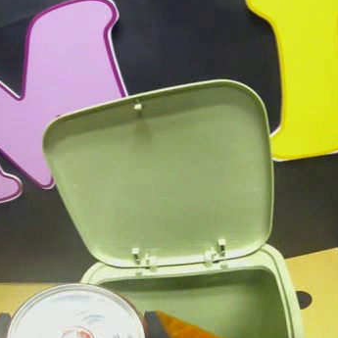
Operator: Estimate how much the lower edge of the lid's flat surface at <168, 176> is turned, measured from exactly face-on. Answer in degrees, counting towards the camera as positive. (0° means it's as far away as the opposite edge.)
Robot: -26
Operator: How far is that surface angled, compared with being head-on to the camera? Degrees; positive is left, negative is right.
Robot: 2
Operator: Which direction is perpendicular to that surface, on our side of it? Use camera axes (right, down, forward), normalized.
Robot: (-0.03, 0.42, -0.91)
